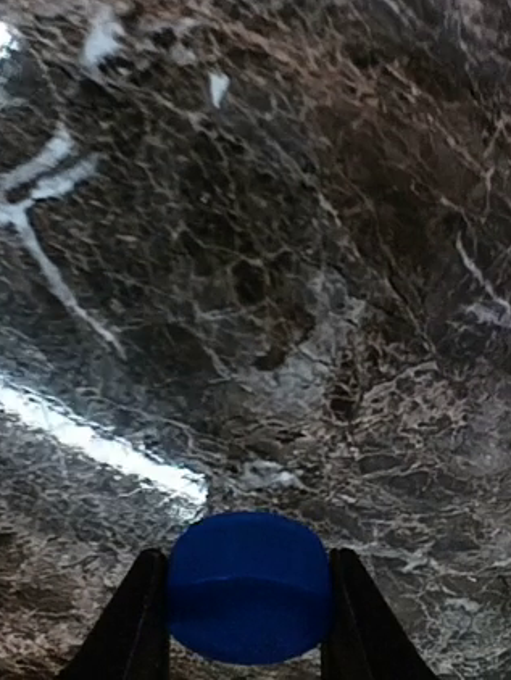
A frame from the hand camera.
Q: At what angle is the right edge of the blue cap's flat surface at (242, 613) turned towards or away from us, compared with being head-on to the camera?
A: 6 degrees towards
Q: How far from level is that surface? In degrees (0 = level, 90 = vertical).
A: 6 degrees
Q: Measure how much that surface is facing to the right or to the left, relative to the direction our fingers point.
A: 3 degrees left
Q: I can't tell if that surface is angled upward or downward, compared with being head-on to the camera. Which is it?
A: down
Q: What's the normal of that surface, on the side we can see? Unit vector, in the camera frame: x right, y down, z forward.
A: (-0.04, 0.36, -0.93)
